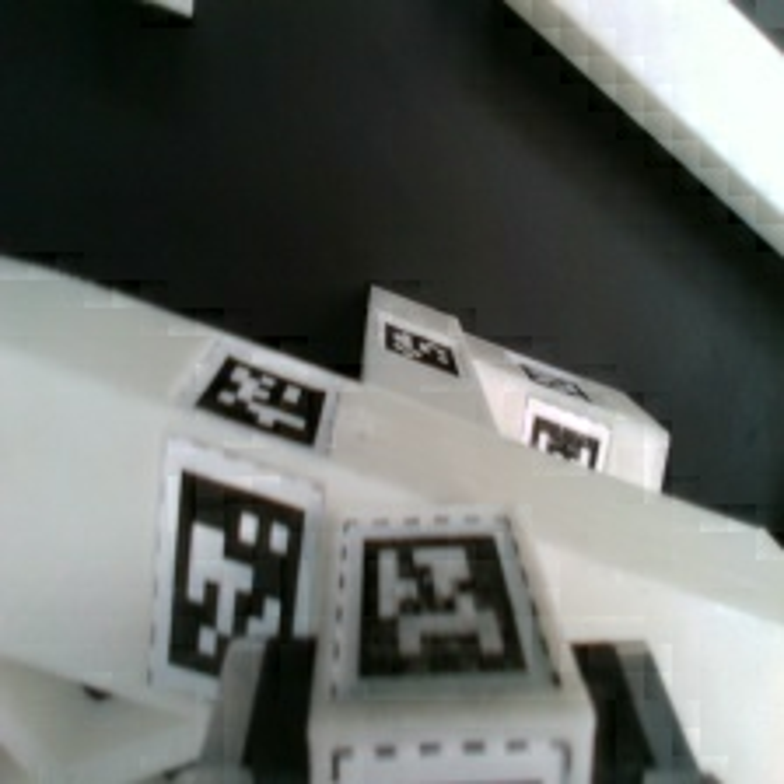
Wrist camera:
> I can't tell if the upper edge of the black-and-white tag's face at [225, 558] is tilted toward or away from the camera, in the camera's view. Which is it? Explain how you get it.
Normal (right, down, forward): (-0.06, 0.23, -0.97)
Result: toward
